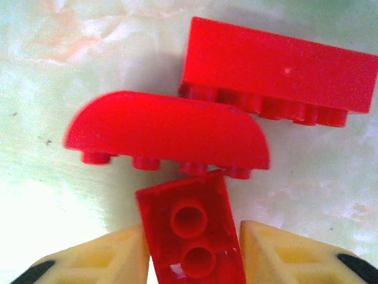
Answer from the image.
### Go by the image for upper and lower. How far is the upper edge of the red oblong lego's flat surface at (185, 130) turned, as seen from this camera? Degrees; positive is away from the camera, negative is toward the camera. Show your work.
Normal (right, down, forward): x=0.08, y=0.06, z=-0.99
Result: -1

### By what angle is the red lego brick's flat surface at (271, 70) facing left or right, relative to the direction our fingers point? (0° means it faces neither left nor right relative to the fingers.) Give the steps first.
Normal (right, down, forward): x=0.11, y=0.11, z=-0.99
Fingers: x=0.01, y=-0.42, z=0.91
Result: Right by 8 degrees

